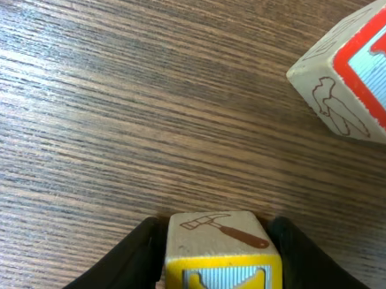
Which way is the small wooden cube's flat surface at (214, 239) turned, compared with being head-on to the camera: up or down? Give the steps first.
Normal (right, down, forward): (-0.01, -0.99, -0.14)
Result: Up.
